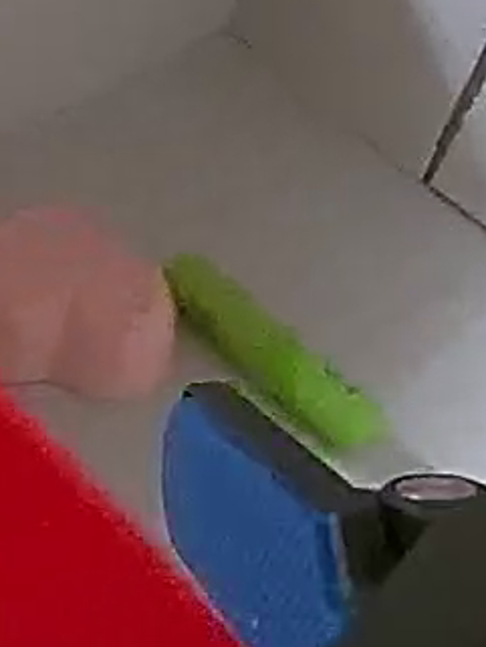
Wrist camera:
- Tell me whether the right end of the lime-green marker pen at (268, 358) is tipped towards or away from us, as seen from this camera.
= Towards.
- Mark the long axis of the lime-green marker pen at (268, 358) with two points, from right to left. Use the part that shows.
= (367, 456) and (167, 261)
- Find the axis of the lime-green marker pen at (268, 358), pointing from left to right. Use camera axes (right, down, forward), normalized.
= (0.70, 0.67, -0.26)
